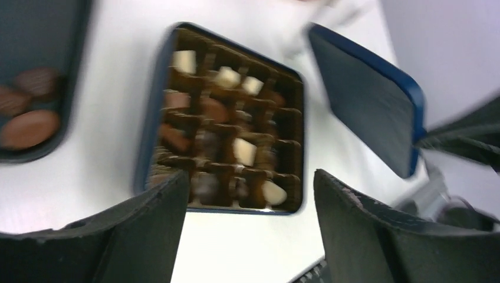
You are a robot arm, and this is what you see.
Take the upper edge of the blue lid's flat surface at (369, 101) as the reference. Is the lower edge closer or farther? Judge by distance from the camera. farther
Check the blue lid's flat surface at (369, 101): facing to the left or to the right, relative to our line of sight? to the left
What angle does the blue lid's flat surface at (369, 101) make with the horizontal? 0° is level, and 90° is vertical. 56°
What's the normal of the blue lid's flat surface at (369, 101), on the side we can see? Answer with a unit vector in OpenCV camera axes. (-0.82, 0.58, 0.02)
